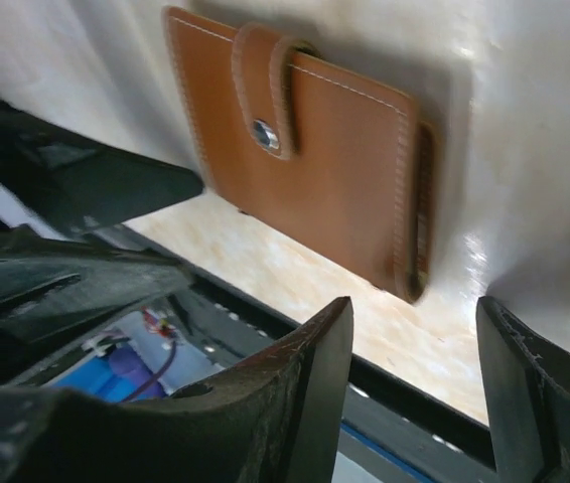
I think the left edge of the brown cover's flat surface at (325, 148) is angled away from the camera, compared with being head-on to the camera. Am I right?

Yep.

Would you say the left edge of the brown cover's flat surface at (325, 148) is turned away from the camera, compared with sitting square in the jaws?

Yep.

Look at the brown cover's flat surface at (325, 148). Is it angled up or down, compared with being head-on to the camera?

Down.

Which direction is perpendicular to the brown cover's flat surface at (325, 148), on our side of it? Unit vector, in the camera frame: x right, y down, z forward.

[-0.73, 0.54, -0.42]

